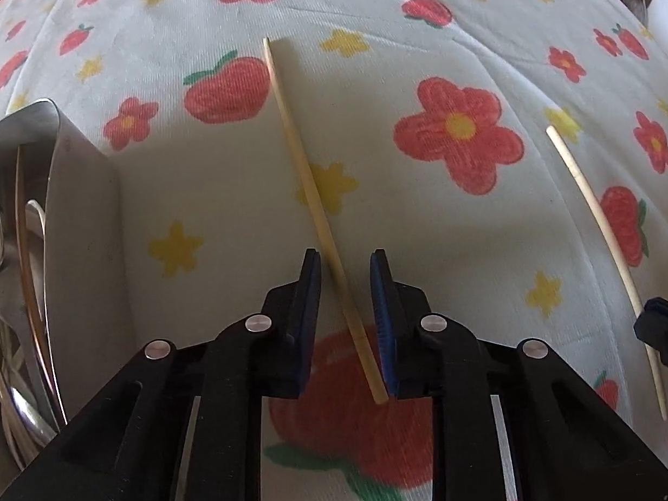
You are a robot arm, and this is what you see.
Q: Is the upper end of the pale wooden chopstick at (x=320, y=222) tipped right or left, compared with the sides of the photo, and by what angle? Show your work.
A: Ends: upper (x=263, y=38); lower (x=385, y=402)
Result: left by 19°
